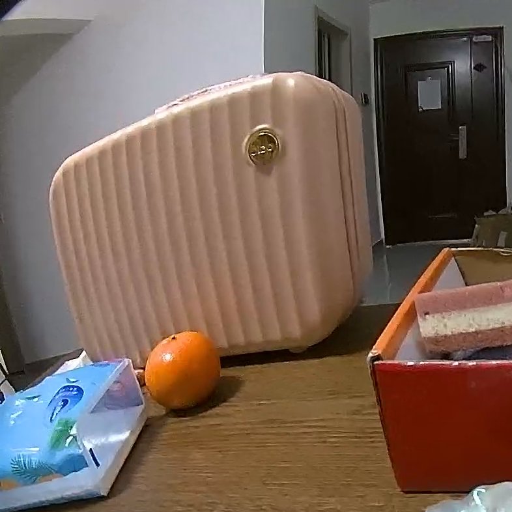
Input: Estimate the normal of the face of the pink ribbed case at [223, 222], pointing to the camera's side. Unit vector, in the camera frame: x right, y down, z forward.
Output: (-0.41, 0.22, -0.89)
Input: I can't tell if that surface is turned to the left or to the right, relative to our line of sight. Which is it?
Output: to the left
